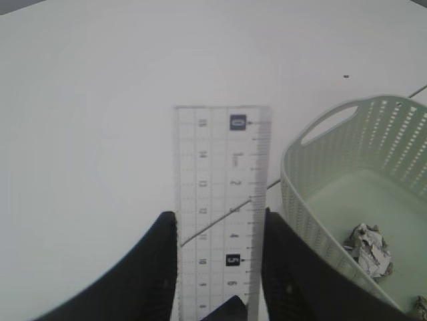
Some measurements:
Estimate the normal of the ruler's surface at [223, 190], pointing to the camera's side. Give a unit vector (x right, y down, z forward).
x=0.06, y=0.32, z=-0.94
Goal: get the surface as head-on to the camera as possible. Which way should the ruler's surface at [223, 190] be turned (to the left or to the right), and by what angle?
Turn it 5 degrees left.
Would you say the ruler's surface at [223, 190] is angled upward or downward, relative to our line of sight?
Down.
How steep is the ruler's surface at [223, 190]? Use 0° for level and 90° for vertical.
56 degrees.
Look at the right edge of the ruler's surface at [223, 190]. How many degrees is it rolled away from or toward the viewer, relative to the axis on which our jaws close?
4 degrees away.
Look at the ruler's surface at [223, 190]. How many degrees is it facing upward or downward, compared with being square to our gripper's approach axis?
4 degrees up.
